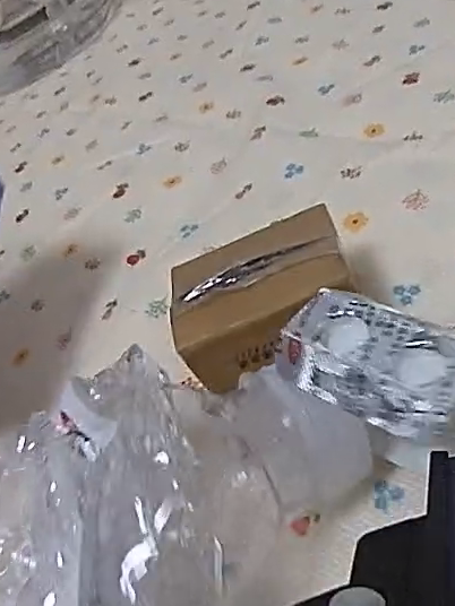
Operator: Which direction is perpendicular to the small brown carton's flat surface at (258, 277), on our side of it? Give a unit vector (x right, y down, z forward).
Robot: (-0.42, -0.64, -0.64)
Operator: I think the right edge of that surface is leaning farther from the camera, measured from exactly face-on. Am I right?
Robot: no
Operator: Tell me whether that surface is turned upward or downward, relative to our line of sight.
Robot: up
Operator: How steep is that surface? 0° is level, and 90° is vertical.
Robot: 1°
